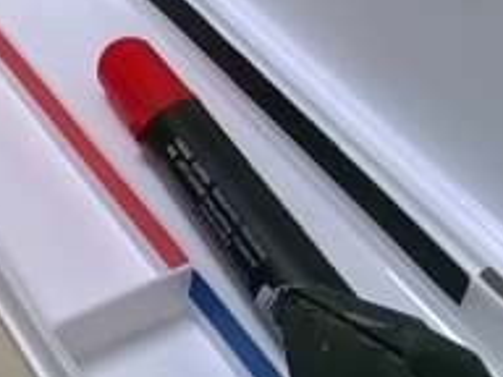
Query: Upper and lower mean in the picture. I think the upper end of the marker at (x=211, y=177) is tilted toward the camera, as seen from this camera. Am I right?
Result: no
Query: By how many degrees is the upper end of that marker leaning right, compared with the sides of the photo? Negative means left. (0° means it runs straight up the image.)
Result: -37
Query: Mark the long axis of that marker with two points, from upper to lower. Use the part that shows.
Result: (x=111, y=43) and (x=314, y=314)
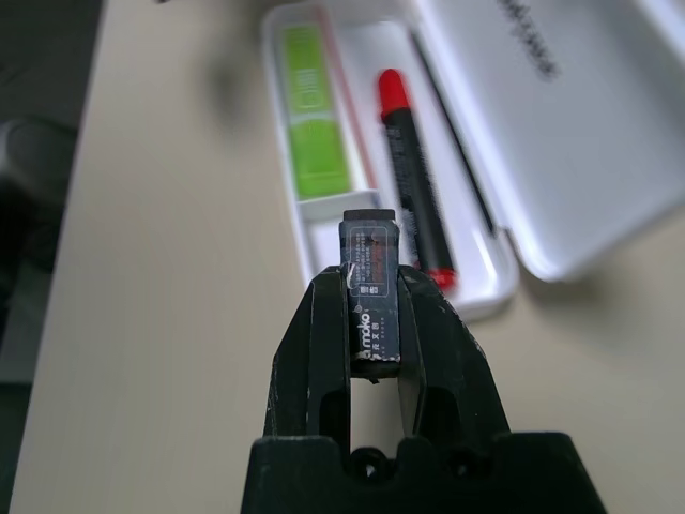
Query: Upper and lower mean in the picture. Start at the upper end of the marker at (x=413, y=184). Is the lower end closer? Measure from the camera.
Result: yes
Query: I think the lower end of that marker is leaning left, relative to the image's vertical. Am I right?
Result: no
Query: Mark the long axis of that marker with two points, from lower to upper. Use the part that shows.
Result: (x=439, y=292) and (x=385, y=70)
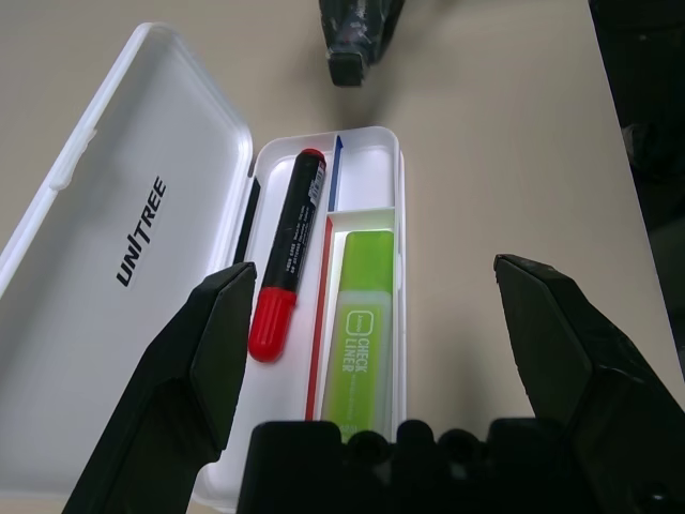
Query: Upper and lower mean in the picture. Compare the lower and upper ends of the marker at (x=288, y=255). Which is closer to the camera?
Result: lower
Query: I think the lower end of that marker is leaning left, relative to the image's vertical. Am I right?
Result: yes
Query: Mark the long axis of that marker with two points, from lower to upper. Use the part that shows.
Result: (x=261, y=361) and (x=315, y=149)
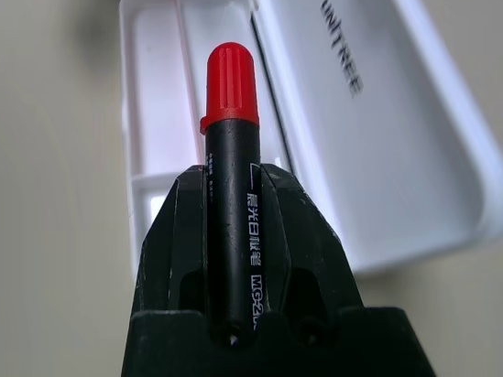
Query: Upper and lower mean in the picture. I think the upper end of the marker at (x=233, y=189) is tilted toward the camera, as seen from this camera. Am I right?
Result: no
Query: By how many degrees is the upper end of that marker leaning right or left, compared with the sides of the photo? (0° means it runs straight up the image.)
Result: 1 deg left
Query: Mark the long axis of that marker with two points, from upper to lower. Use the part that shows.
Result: (x=231, y=42) and (x=235, y=347)
